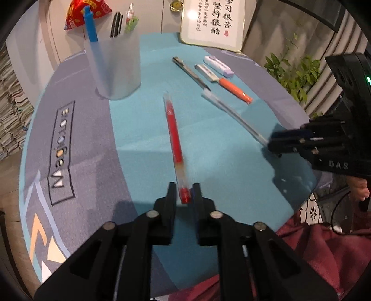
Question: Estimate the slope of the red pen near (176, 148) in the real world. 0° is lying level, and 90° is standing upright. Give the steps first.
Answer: Ends: lower (186, 203); upper (167, 93)
Axis, upper to lower (right, down, forward): (0.18, 0.87, -0.45)
Up: (0.13, -0.49, -0.86)
Result: 0 degrees

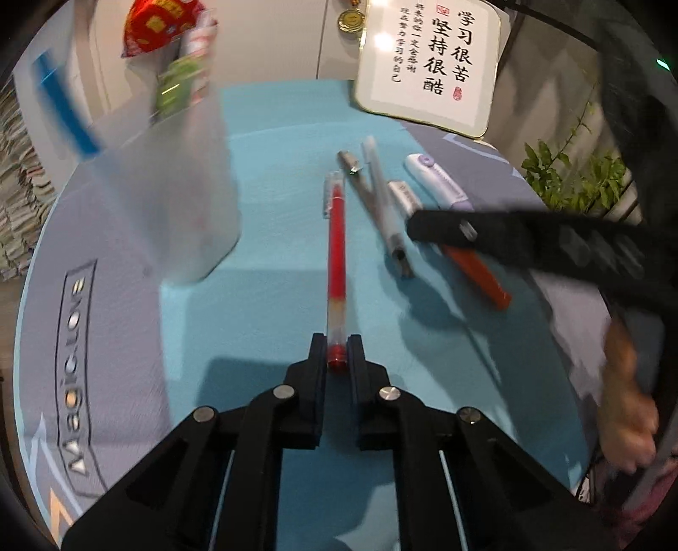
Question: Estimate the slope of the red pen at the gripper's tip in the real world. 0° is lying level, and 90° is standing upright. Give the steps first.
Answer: Ends: lower (336, 371); upper (337, 172)
Axis, upper to lower (right, down, forward): (0.00, 0.86, -0.51)
Up: (0.13, -0.51, -0.85)
Result: 0 degrees

